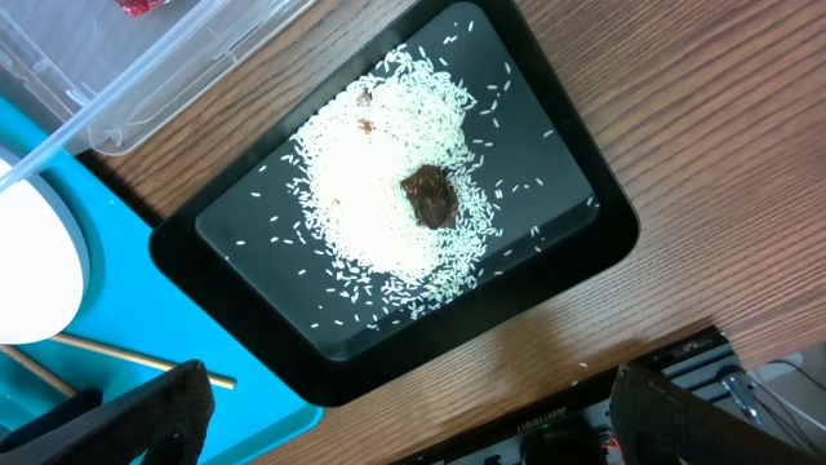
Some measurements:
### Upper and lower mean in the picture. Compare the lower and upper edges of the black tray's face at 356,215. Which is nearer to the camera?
the upper edge

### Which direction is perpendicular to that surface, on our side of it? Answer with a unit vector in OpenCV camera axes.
x=-0.06, y=0.44, z=-0.89

